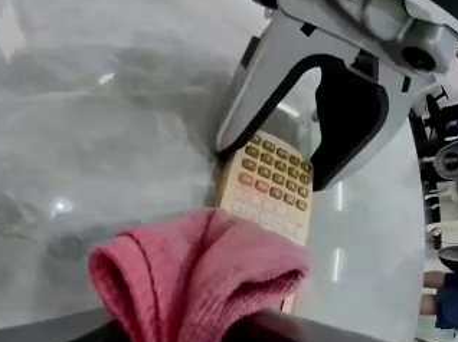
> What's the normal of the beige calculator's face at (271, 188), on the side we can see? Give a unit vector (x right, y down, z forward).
(0.47, -0.30, -0.83)
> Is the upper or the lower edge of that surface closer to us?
Lower.
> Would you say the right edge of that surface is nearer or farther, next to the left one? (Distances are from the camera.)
Farther.
